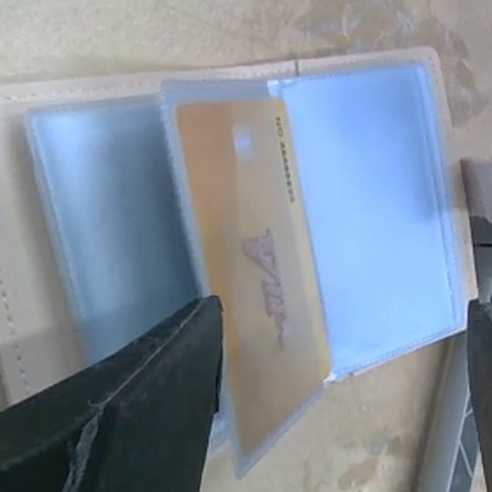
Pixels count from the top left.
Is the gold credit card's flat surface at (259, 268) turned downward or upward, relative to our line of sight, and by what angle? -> upward by 7°
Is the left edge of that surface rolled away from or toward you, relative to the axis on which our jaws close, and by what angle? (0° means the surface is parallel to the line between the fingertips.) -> toward me by 67°
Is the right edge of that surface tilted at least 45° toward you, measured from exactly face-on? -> no
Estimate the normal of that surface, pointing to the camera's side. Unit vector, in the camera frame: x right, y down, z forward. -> [0.83, -0.08, -0.55]
